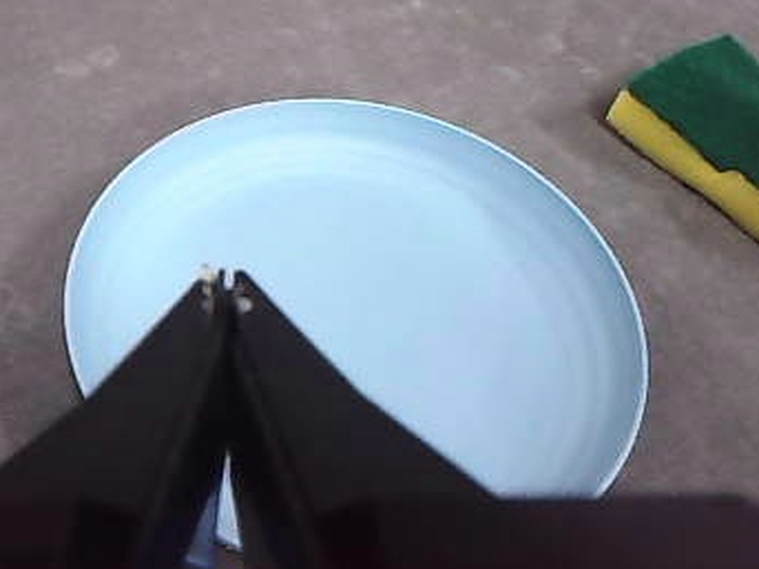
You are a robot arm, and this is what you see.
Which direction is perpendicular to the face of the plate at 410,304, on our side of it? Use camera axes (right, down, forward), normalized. x=0.15, y=-0.60, z=-0.79
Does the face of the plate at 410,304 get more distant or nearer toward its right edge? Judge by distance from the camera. more distant
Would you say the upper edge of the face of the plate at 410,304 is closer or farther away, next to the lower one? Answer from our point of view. farther away
